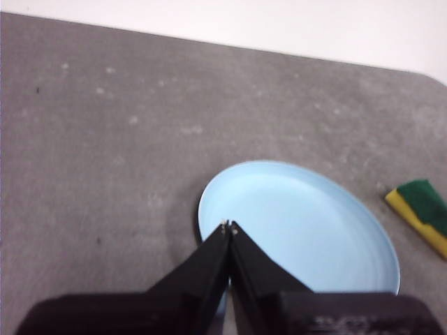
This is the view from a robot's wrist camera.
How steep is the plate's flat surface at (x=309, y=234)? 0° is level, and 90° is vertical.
2 degrees
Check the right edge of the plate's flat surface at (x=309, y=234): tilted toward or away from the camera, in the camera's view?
away
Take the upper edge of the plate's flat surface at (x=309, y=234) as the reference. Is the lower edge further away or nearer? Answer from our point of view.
nearer
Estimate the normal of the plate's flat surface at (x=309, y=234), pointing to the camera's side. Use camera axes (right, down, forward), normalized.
(0.22, -0.74, -0.64)
